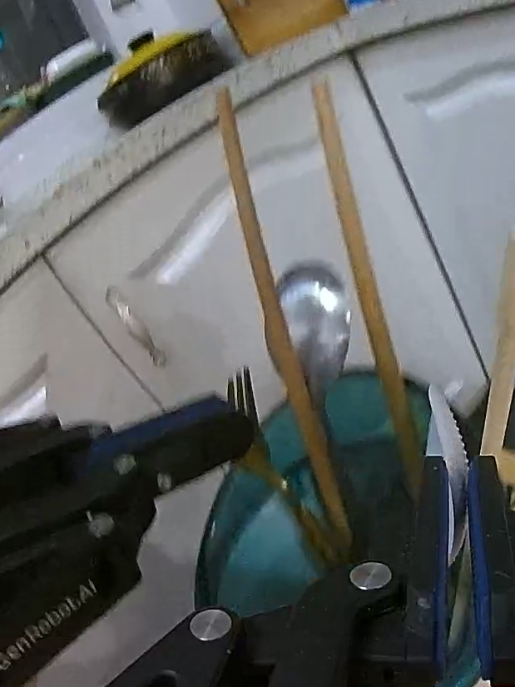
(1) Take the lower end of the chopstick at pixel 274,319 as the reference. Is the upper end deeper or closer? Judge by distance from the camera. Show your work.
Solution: Ends: upper 221,87; lower 351,545
Axis, lower to upper (right, down, forward): [-0.29, -0.93, -0.23]
Result: Closer
